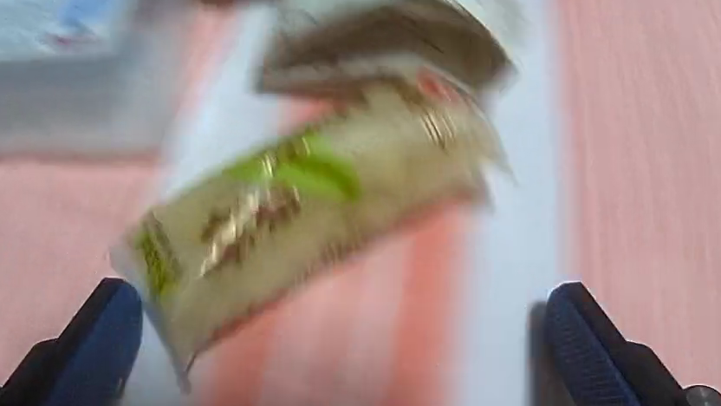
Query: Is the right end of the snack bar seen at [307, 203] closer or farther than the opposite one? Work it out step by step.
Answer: Ends: right [478, 101]; left [135, 300]
Axis, left to right (right, down, forward): x=0.83, y=-0.50, z=0.25
Result: farther
